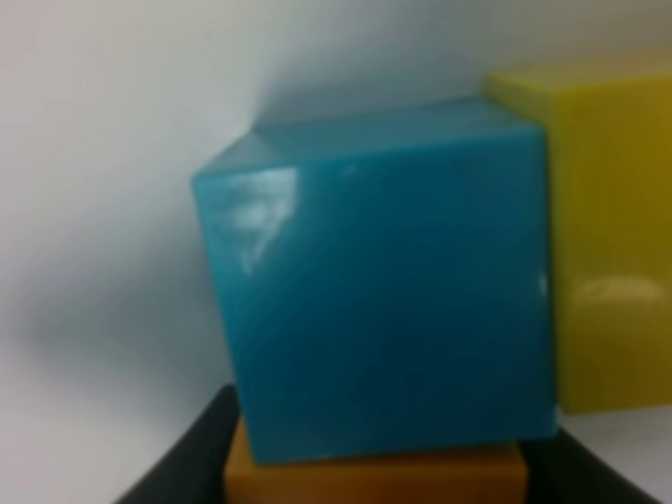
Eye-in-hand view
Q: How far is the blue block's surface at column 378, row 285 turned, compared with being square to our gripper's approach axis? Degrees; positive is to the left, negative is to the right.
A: 1
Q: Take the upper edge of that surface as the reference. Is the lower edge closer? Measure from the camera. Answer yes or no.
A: No.
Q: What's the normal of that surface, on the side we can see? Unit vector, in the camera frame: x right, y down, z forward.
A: x=-0.01, y=0.34, z=-0.94
